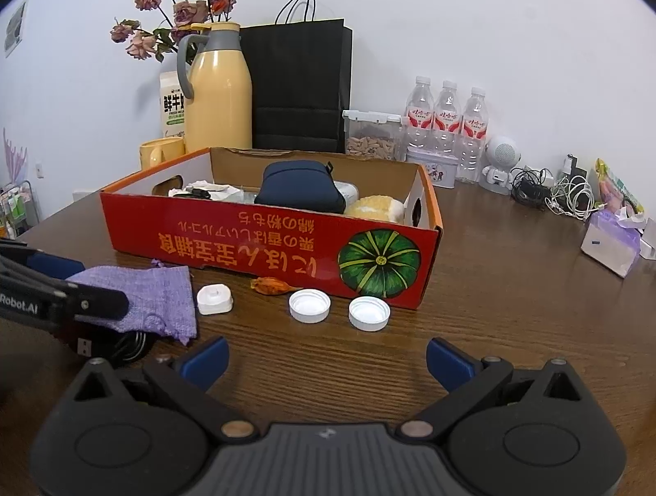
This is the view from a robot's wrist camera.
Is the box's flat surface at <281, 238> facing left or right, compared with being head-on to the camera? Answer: left
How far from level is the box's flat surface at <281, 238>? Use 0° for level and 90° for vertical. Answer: 88 deg
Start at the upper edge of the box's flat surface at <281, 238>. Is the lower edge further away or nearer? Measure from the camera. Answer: further away
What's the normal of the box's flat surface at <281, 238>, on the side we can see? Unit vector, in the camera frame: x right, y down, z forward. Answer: x=-0.22, y=0.48, z=-0.85
